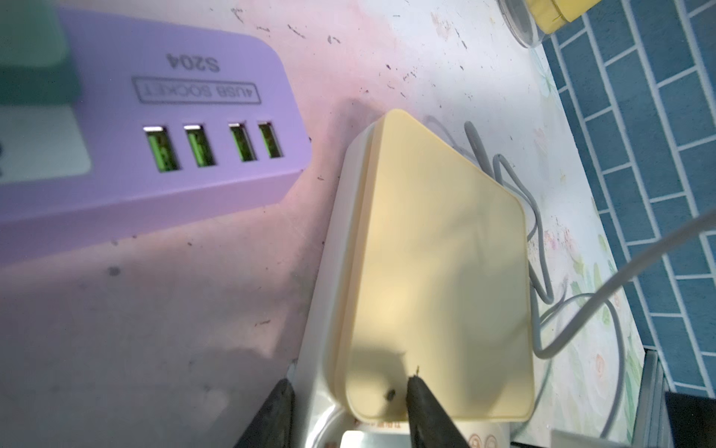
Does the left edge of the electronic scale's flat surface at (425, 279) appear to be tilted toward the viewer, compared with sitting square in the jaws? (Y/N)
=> Y
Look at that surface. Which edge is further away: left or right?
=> the right edge
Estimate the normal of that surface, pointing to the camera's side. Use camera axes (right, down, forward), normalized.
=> x=0.57, y=-0.24, z=-0.78
